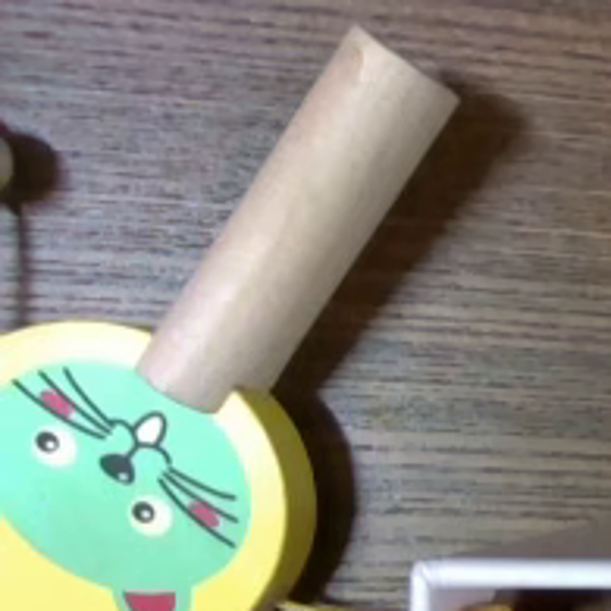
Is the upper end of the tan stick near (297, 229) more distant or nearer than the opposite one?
nearer
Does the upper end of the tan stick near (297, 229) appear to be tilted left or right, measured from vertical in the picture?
right
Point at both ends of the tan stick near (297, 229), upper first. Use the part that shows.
(407, 60) and (185, 403)
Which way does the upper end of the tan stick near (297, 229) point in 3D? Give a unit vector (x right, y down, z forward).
x=0.49, y=-0.83, z=-0.25
